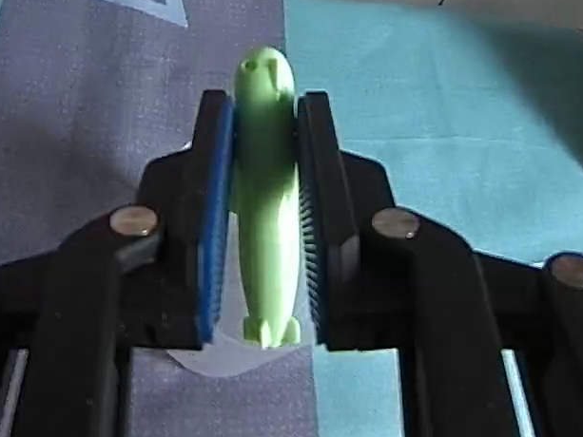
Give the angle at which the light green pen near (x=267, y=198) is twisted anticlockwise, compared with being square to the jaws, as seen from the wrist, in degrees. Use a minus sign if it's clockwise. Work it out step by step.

Ends: upper (x=261, y=47); lower (x=273, y=348)
Axis, lower to upper (right, down, forward): x=-0.04, y=-0.99, z=-0.13
Fingers: x=-0.04, y=-0.65, z=0.76
Result: 3

